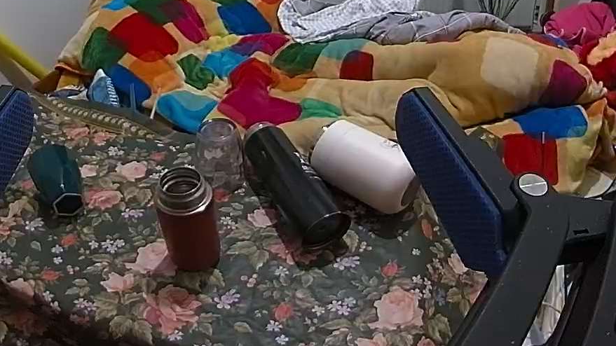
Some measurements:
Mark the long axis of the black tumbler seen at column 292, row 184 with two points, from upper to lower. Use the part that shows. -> column 253, row 125 and column 331, row 242
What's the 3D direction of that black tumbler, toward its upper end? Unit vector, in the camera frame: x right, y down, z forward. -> (-0.45, -0.62, 0.65)
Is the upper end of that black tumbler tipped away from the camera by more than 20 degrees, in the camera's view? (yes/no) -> yes
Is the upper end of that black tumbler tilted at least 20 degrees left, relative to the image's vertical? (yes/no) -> yes
